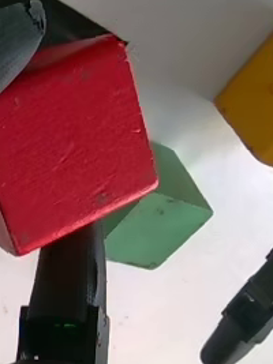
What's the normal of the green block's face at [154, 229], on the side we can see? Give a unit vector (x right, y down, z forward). [0.37, 0.64, -0.67]
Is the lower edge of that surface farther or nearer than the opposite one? farther
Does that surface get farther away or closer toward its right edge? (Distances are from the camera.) farther away
